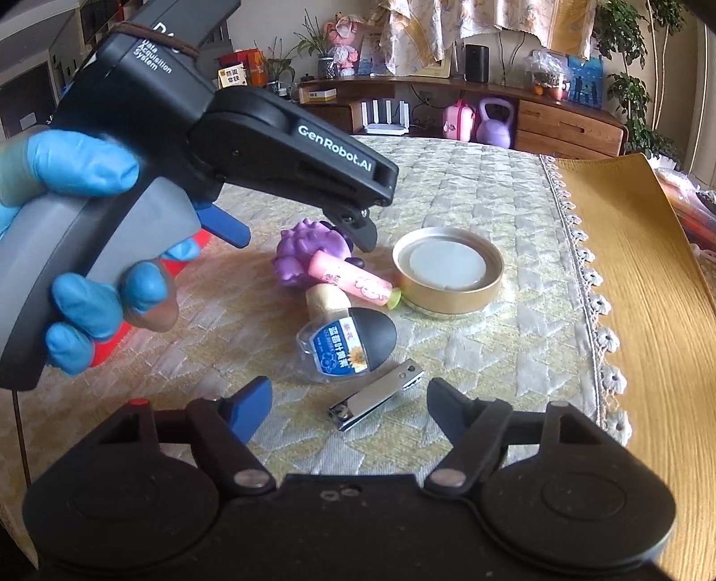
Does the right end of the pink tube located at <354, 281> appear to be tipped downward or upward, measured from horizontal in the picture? Down
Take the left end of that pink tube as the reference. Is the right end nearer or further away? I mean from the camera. Further away
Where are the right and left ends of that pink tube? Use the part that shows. <398, 301> and <310, 261>
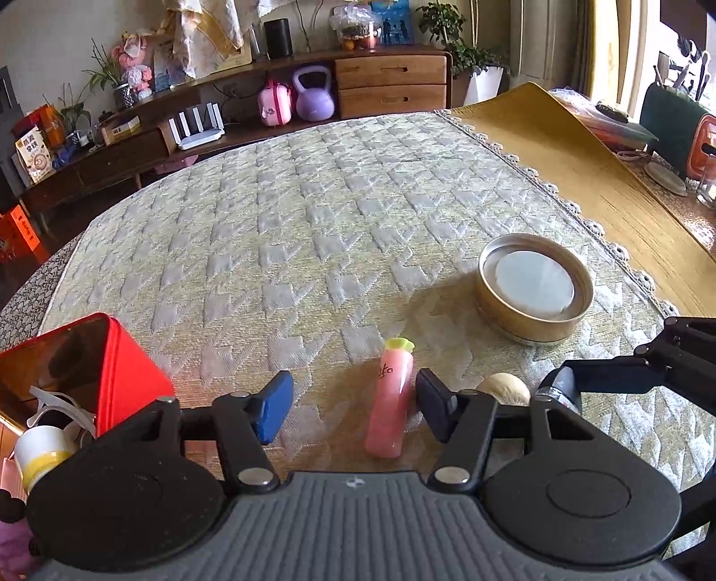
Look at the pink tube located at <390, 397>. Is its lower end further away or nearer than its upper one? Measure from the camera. Nearer
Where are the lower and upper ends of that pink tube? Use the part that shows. <381, 457> and <398, 337>
